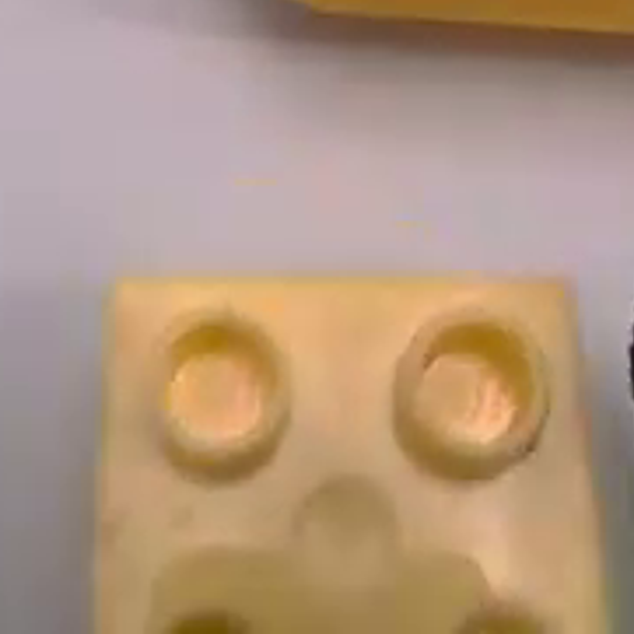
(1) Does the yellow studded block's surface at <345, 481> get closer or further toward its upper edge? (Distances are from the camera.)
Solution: Further.
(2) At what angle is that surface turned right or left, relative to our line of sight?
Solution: 6° right.
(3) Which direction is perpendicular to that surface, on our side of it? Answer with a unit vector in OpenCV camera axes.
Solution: (0.09, -0.27, -0.96)
